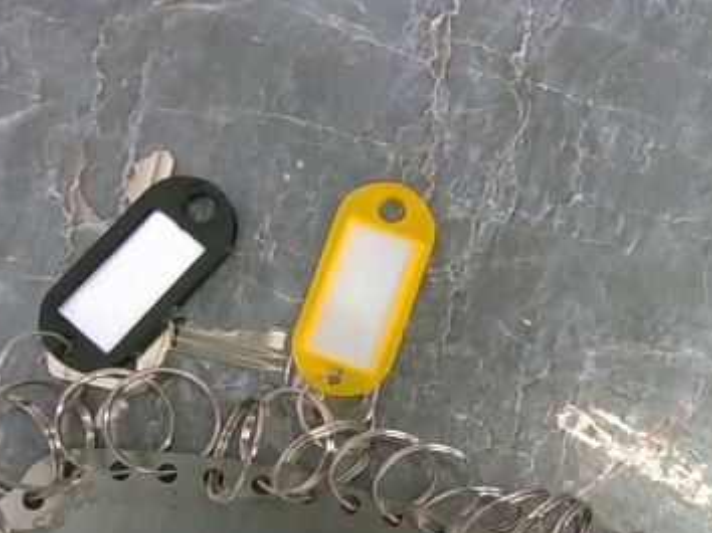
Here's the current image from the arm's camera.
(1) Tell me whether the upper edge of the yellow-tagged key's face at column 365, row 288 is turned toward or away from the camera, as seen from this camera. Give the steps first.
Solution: Normal (right, down, forward): x=-0.08, y=-0.30, z=-0.95
Result: Away
